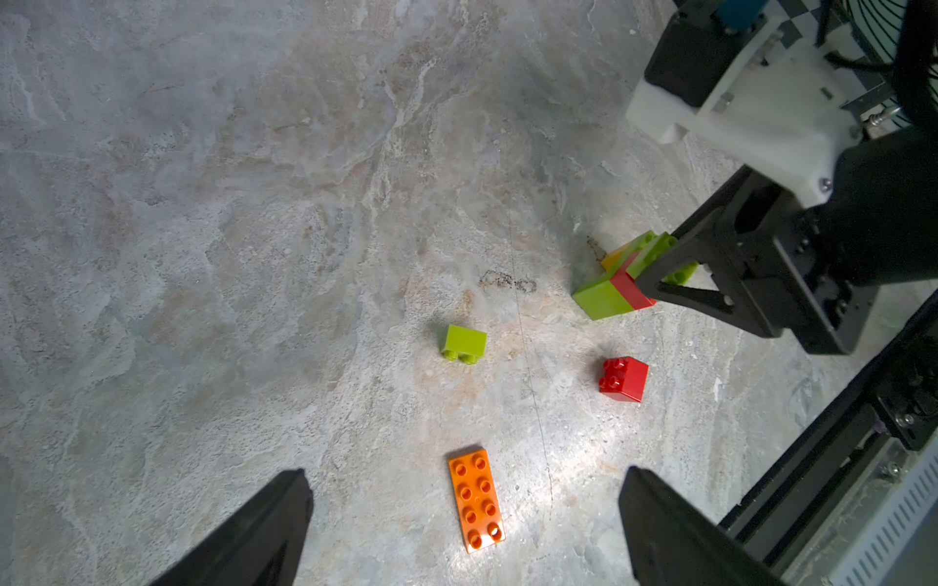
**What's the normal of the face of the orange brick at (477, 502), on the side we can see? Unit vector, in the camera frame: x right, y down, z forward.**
[0.19, -0.21, -0.96]

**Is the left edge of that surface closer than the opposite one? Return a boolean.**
True

